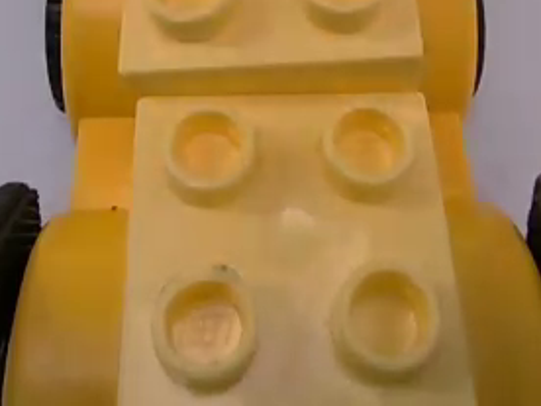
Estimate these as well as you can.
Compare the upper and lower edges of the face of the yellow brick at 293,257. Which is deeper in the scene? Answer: upper
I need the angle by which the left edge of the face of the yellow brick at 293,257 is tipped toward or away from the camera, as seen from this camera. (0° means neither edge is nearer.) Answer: 2° toward
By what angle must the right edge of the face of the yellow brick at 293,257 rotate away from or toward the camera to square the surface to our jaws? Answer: turn it 2° toward the camera
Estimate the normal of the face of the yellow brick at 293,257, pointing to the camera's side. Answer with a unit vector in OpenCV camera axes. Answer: [0.02, -0.29, -0.96]
